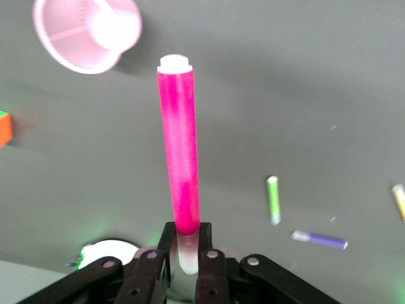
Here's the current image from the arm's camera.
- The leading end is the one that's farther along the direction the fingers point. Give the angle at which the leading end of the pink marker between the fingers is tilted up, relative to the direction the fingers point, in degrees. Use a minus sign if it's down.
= -66
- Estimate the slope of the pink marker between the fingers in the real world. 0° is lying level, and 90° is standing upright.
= 6°
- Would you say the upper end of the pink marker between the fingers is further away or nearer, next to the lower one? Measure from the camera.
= nearer
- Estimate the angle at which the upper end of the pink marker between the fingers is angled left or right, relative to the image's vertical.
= left by 5°
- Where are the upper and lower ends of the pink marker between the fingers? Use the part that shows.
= (172, 54) and (192, 272)
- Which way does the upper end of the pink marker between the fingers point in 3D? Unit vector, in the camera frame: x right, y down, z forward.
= [-0.04, -0.88, -0.47]
